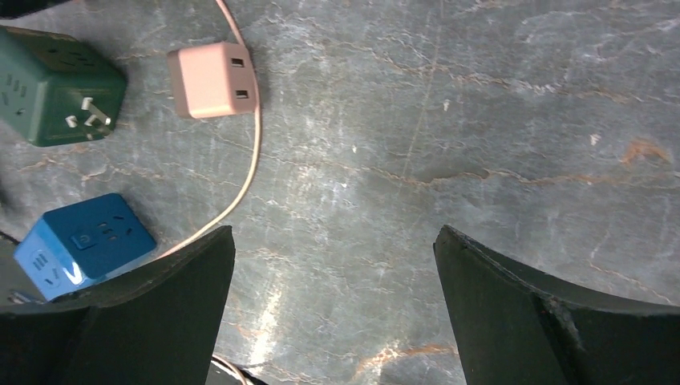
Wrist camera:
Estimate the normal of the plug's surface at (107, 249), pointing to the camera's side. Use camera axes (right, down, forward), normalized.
x=0.73, y=-0.51, z=-0.45

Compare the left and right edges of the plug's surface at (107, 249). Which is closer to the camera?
the left edge

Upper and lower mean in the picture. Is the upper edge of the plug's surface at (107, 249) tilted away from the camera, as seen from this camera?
yes

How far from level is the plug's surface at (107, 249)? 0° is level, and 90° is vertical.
88°

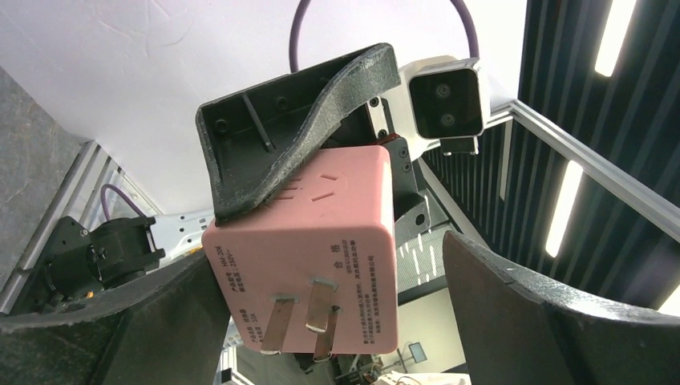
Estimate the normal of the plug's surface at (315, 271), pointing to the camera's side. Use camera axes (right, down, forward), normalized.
x=-0.08, y=0.46, z=-0.88

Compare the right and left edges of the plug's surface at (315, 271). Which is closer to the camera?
the right edge

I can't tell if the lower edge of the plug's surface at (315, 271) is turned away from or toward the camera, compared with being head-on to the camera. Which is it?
away from the camera

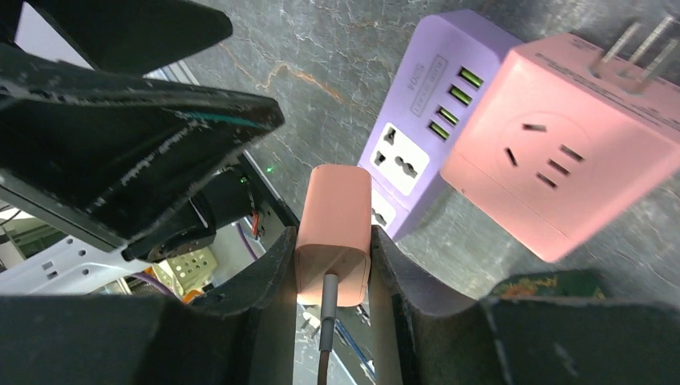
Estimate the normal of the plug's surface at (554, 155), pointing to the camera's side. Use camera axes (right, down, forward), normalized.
x=-0.72, y=0.36, z=-0.60

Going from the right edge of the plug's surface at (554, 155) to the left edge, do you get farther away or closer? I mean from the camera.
farther away

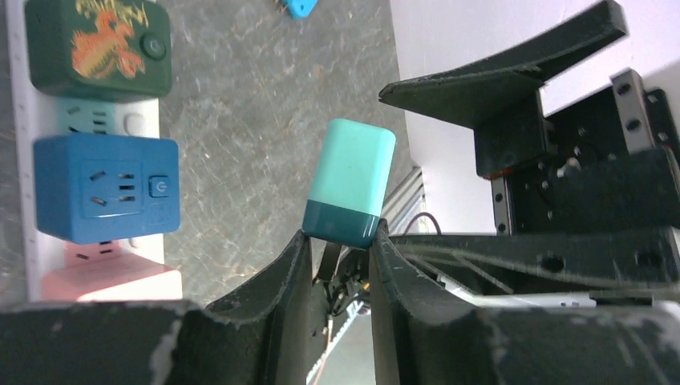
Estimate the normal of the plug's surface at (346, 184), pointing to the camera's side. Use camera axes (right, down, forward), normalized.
x=-0.07, y=-0.16, z=-0.98

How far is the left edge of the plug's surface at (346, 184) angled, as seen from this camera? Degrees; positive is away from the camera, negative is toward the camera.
3

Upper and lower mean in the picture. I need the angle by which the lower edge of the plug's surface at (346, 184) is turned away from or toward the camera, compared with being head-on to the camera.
toward the camera by 10°

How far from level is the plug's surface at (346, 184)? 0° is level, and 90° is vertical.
61°

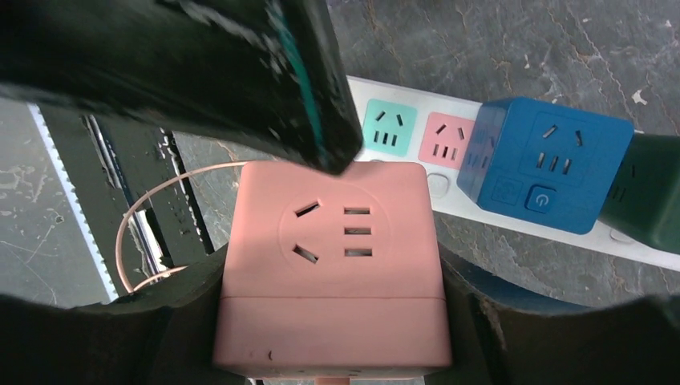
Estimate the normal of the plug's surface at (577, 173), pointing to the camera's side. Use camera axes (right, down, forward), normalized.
x=-0.15, y=0.20, z=-0.97

